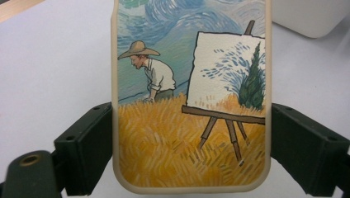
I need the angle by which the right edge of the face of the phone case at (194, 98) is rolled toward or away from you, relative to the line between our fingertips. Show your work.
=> Normal (right, down, forward): [-0.01, 0.01, -1.00]
Line between the fingertips: [1.00, 0.00, 0.00]
Result: 1 degree toward me
